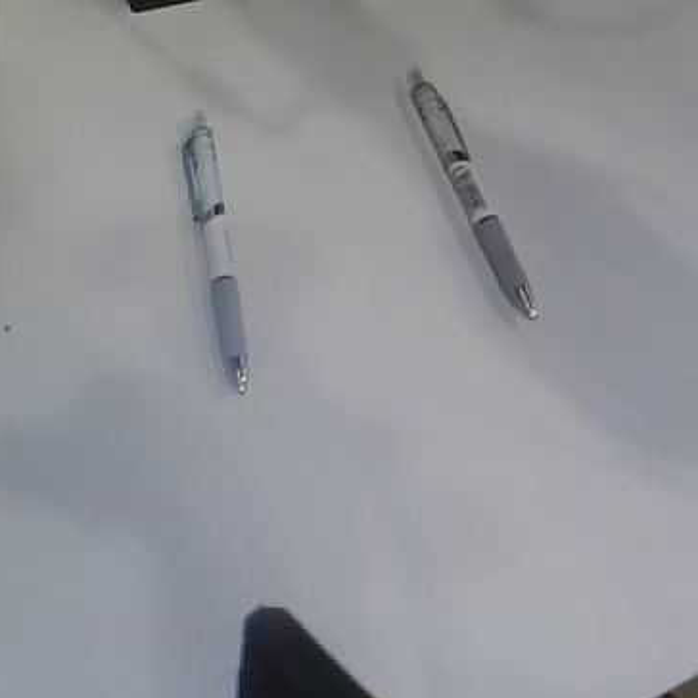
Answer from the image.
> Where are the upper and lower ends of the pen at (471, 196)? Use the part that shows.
(413, 69) and (529, 321)
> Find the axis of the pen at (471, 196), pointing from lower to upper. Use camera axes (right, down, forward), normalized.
x=-0.33, y=-0.87, z=0.36
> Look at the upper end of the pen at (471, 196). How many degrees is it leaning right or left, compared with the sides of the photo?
Left by 25 degrees.
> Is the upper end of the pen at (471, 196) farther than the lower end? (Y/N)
Y
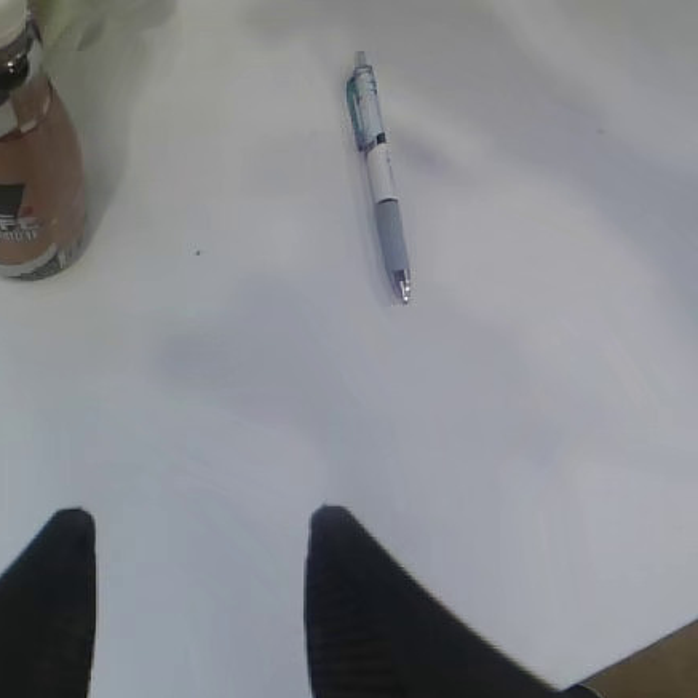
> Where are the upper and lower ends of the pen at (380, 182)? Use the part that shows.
(354, 54) and (405, 303)
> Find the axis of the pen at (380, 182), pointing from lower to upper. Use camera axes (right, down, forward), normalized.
x=-0.17, y=-0.94, z=0.31
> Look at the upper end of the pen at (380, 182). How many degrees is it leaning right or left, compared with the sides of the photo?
Left by 12 degrees.
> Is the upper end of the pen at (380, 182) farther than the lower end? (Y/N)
Y
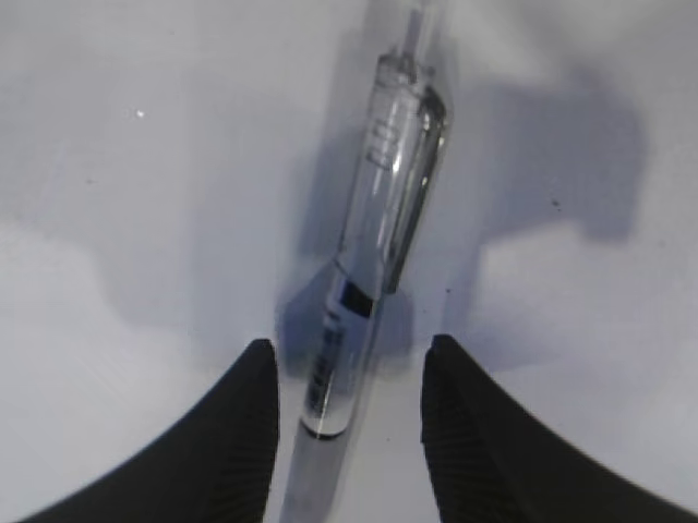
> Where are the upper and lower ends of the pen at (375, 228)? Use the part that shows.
(429, 11) and (322, 439)
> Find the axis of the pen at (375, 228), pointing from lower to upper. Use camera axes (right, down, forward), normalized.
x=0.22, y=-0.91, z=-0.36
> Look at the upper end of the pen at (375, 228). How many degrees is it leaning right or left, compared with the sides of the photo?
Right by 14 degrees.
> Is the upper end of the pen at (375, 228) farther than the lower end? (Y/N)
N
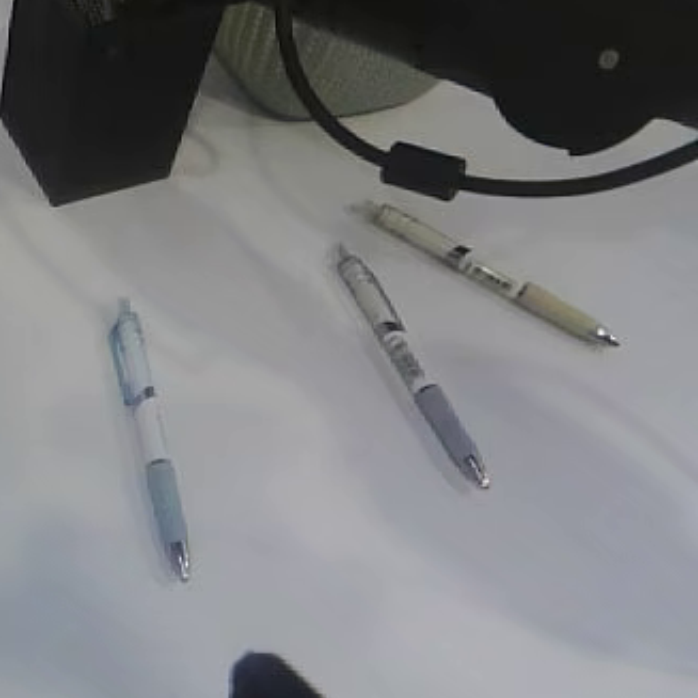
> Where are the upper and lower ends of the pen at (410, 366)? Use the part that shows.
(339, 245) and (483, 489)
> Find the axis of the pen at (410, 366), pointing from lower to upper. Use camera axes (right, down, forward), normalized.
x=-0.42, y=-0.78, z=0.47
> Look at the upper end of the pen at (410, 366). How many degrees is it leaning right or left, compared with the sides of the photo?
Left by 31 degrees.
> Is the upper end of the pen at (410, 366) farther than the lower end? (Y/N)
Y
